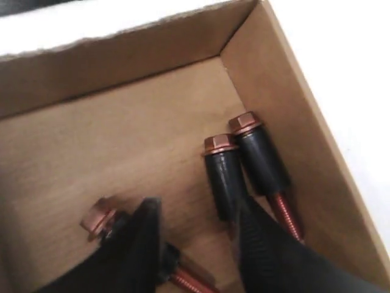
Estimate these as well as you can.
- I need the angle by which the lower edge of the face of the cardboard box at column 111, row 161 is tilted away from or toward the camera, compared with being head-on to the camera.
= 6° toward the camera
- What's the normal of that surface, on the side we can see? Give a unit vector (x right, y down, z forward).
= (0.27, -0.15, -0.95)
